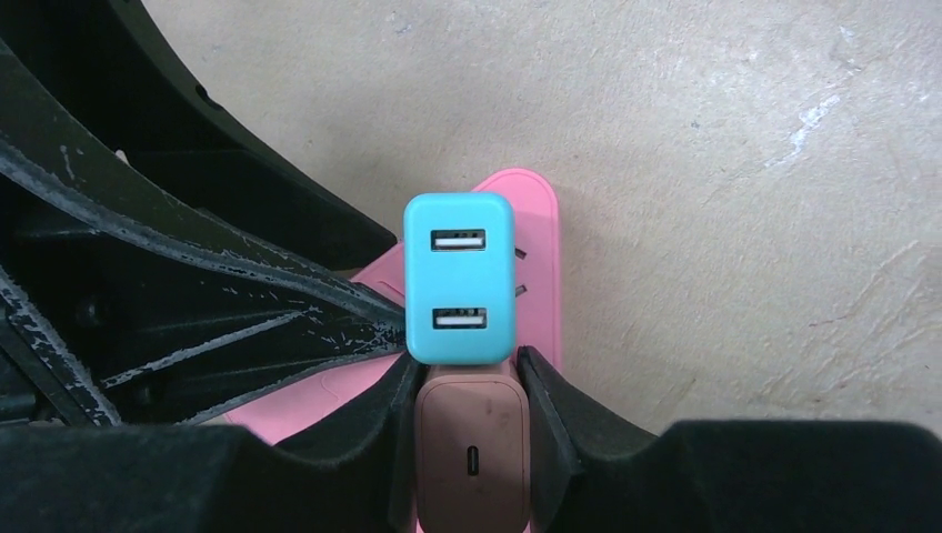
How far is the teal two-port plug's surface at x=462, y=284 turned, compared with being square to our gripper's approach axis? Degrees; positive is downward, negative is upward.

-45

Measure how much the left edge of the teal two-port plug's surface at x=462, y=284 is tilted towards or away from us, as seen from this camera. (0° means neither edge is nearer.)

4° away

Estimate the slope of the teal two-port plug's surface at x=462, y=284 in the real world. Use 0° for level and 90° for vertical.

12°

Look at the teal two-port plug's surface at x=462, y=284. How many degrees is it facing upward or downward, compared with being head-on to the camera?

3° down

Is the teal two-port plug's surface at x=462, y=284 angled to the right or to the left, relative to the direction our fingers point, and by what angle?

3° left

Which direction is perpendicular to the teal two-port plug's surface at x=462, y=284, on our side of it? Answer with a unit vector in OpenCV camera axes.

[-0.06, 0.02, -1.00]

